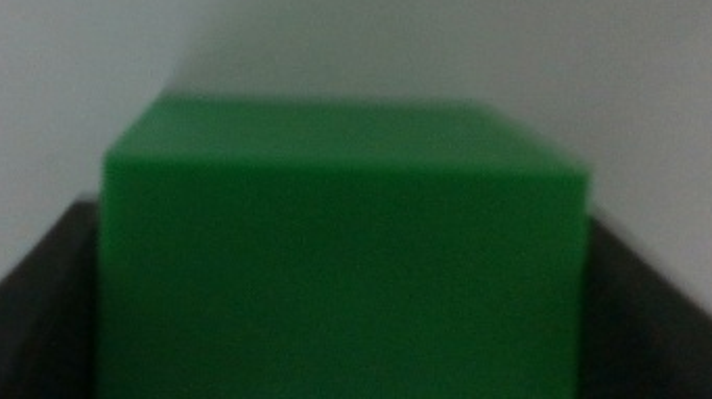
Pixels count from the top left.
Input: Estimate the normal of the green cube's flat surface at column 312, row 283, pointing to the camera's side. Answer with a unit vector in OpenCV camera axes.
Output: [0.12, 0.23, -0.97]
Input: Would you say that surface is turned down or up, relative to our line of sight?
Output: Down.
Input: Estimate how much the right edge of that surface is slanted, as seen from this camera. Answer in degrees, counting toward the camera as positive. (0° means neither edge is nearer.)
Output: -4
